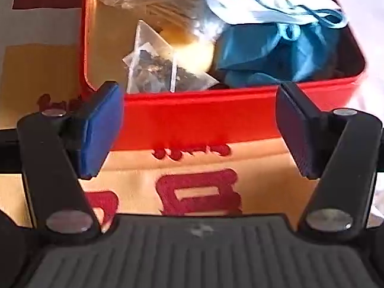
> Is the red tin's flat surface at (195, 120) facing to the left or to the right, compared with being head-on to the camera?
right
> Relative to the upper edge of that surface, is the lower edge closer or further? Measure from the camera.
further
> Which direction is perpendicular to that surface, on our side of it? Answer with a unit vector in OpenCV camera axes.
(0.15, 0.87, -0.46)
